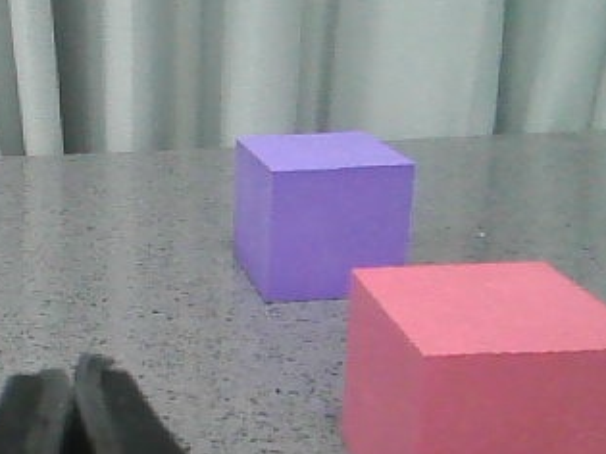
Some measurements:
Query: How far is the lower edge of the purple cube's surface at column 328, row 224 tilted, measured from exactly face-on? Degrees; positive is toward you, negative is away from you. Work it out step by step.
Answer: Normal (right, down, forward): (0.28, 0.33, -0.90)
Result: -20
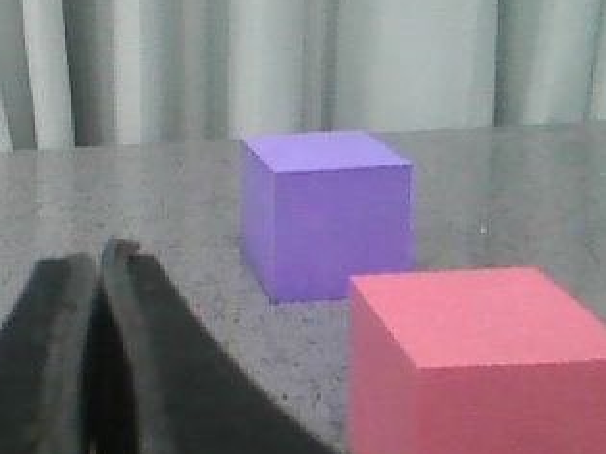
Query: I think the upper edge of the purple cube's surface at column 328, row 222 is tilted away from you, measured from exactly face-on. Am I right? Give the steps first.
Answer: Normal (right, down, forward): (0.28, 0.34, -0.90)
Result: No
